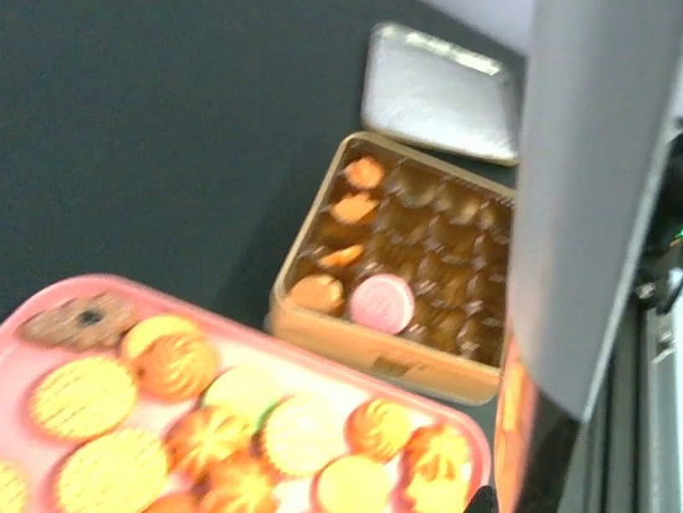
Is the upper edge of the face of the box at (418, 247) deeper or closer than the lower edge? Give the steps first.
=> Normal (right, down, forward): x=0.18, y=-0.49, z=-0.85
Result: Deeper
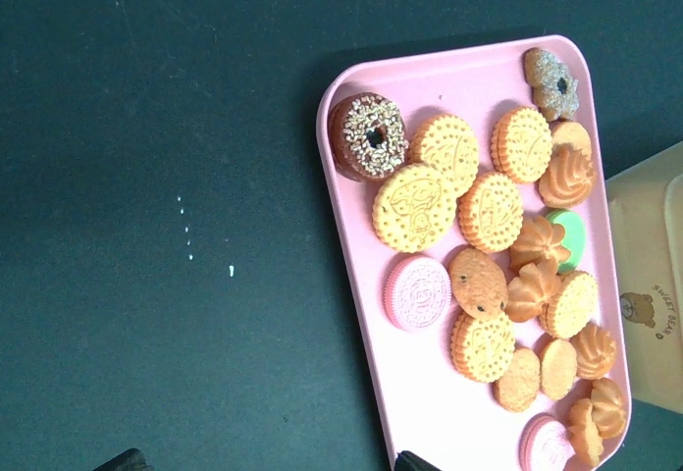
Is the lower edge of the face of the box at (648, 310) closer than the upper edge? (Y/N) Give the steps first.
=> Normal (right, down, forward): x=-0.78, y=0.32, z=-0.54
Result: N
